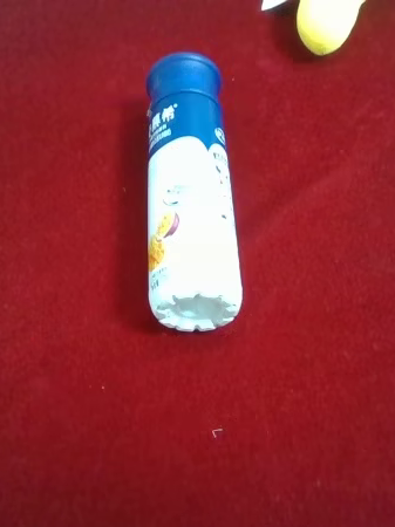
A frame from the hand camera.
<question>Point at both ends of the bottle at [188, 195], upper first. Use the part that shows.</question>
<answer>[178, 53] and [197, 330]</answer>
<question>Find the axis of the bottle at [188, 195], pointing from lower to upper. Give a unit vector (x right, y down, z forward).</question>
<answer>x=-0.06, y=-0.82, z=0.56</answer>
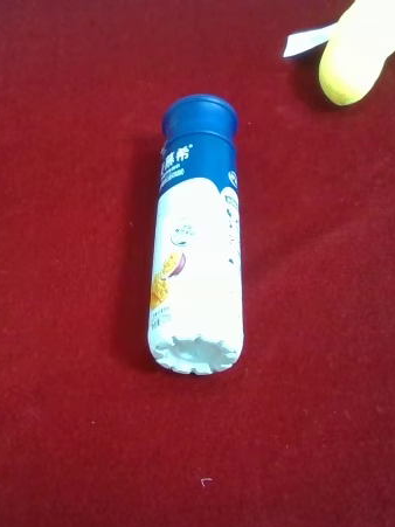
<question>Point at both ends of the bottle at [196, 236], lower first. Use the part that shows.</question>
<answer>[191, 372] and [201, 95]</answer>
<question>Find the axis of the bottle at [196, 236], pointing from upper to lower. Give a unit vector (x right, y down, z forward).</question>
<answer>x=-0.02, y=0.80, z=-0.61</answer>
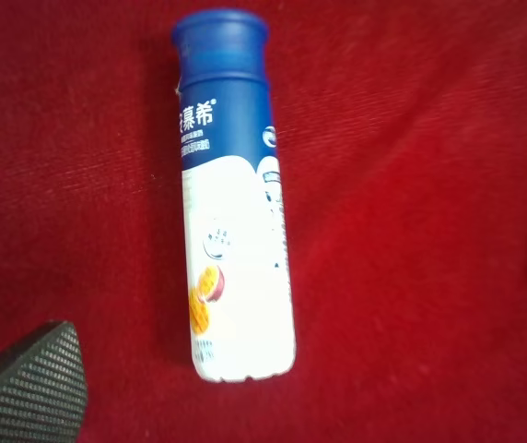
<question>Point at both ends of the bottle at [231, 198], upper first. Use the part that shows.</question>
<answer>[217, 9] and [243, 380]</answer>
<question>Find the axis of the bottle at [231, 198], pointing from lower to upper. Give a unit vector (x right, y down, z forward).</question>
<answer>x=-0.08, y=-0.99, z=0.12</answer>
